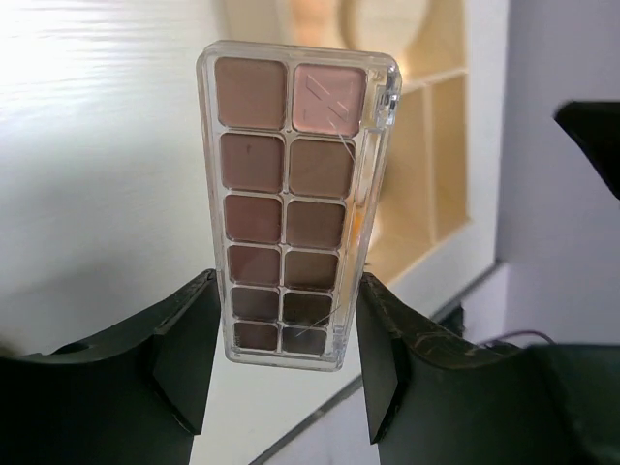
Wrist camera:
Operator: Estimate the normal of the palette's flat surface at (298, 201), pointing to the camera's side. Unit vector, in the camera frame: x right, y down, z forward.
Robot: x=-0.04, y=0.54, z=-0.84
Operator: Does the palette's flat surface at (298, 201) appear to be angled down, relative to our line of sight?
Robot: yes
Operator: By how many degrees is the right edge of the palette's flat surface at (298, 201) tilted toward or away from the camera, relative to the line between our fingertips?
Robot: 3° toward
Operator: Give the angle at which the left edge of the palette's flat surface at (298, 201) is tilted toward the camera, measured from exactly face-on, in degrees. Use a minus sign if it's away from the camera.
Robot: -4
